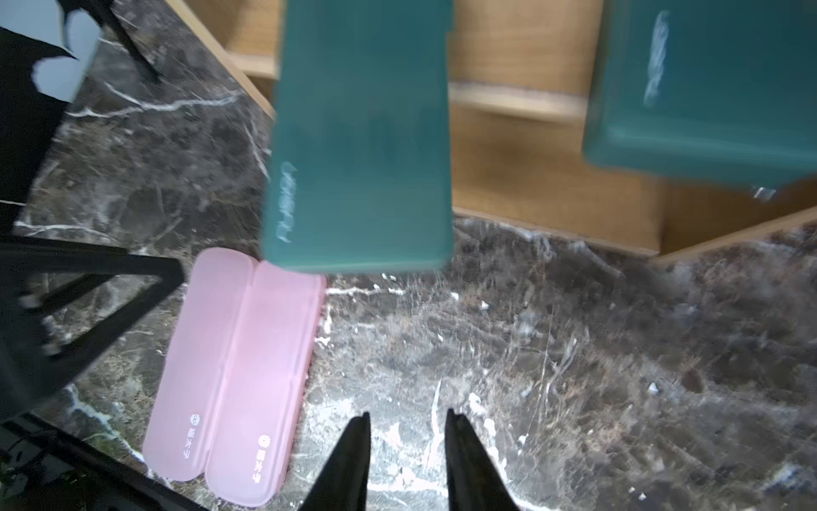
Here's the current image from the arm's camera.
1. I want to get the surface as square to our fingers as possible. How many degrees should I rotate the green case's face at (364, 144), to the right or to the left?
Turn it to the right by 10°
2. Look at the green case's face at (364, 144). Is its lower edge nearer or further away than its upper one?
Nearer
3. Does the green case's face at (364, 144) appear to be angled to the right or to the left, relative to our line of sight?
To the left
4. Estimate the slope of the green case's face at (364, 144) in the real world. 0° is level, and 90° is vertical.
3°
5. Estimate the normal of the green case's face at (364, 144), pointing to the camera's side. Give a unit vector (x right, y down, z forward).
x=-0.13, y=-0.20, z=-0.97
